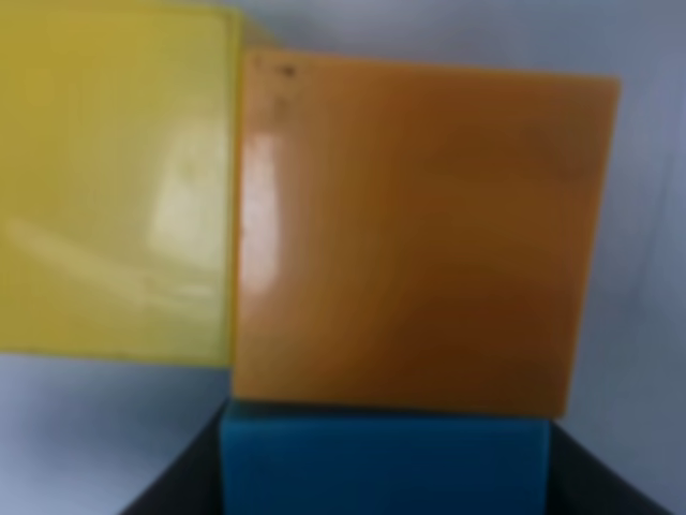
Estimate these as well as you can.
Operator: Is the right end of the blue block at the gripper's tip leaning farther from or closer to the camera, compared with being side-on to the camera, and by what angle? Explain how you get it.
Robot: Ends: right (552,464); left (219,466)
Axis, left to right (right, down, forward): (1.00, -0.01, -0.01)
Result: 3° farther from the camera
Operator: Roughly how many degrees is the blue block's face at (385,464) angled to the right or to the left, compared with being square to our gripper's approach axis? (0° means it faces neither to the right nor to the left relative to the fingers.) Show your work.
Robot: Normal (right, down, forward): (0.00, 0.25, -0.97)
Fingers: (-0.01, -0.38, 0.93)
Result: 1° to the left
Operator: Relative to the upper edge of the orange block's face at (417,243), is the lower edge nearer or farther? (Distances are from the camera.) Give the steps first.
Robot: Normal (right, down, forward): (-0.01, 0.26, -0.97)
Result: Farther
